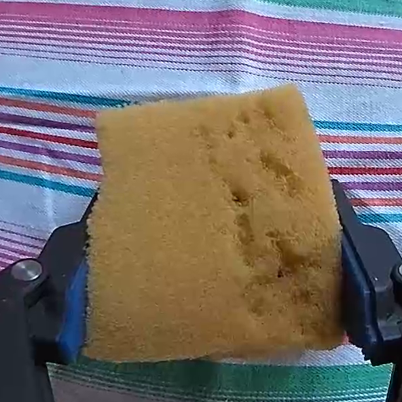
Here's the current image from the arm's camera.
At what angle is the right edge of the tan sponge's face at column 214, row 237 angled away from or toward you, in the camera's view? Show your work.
Normal (right, down, forward): x=0.02, y=-0.29, z=-0.96
Result: away from me by 3°
